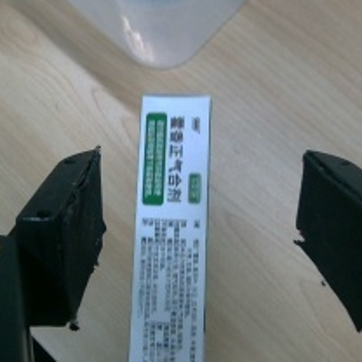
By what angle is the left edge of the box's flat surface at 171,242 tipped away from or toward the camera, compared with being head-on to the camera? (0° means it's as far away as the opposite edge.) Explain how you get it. Normal (right, down, forward): [-0.04, -0.09, -1.00]
Result: 4 degrees away from the camera
